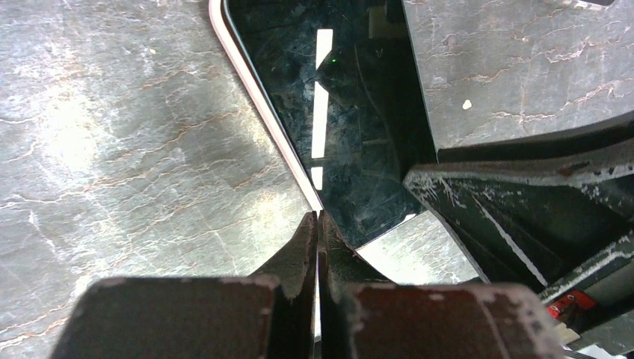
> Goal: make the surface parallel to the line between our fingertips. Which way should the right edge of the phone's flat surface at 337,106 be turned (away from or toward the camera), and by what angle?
Turn it toward the camera by 21°.
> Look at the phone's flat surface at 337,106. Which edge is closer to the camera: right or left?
Left.
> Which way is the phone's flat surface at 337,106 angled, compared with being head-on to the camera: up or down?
Down.
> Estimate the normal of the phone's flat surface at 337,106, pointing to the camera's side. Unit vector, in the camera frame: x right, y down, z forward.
x=0.35, y=0.33, z=-0.88
